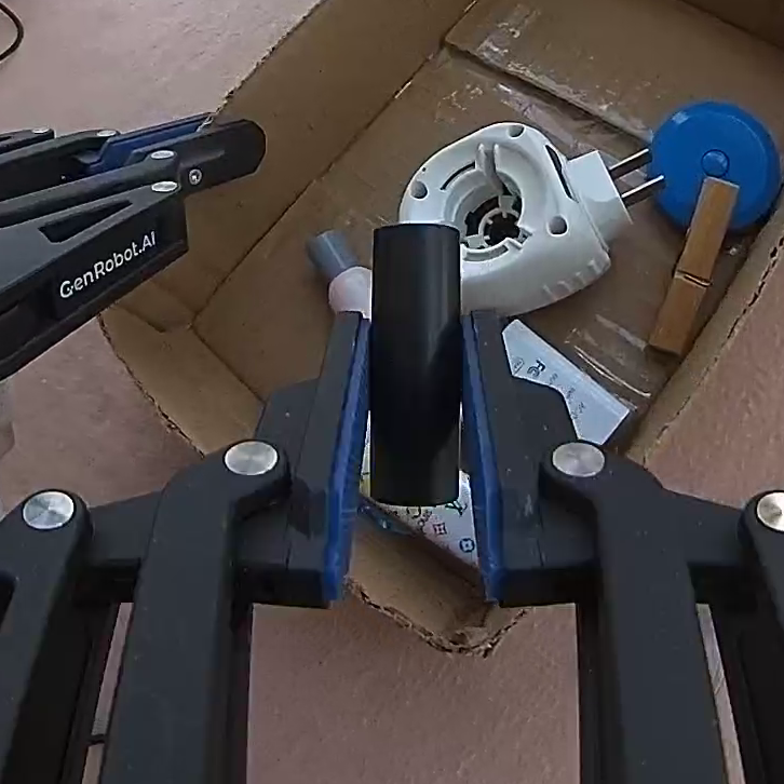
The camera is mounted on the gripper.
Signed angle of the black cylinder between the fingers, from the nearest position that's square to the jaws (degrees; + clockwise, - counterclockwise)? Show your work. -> Ends: upper 421,223; lower 412,505
Axis, lower to upper (right, down, forward): x=0.04, y=-1.00, z=-0.05
Fingers: x=0.03, y=-0.57, z=0.82
Result: 2
